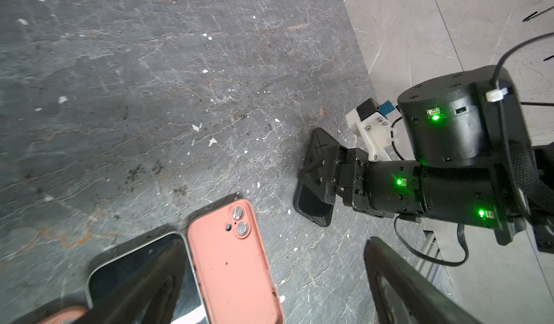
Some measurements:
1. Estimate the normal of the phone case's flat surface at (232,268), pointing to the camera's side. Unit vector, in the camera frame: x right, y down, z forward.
(0.58, -0.17, -0.79)
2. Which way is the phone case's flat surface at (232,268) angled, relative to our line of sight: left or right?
Right.
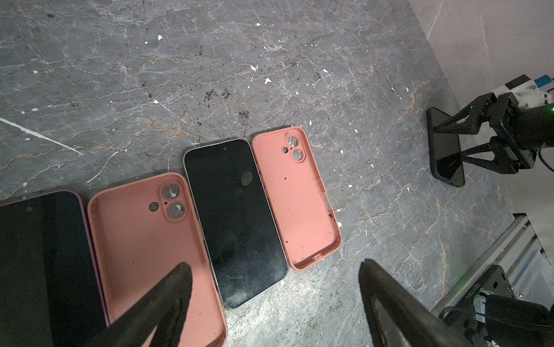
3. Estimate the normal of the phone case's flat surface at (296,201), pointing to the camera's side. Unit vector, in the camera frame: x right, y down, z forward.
(0.37, -0.22, -0.90)
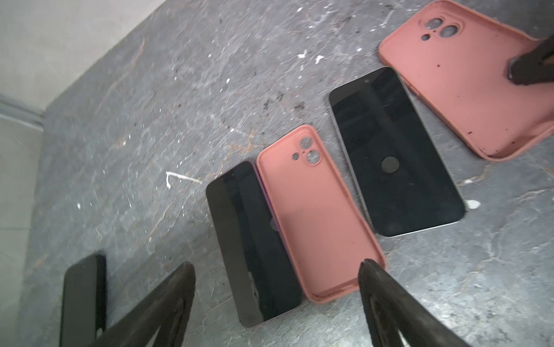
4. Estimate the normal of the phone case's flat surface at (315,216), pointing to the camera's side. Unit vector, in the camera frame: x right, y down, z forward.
(-0.35, -0.24, -0.91)
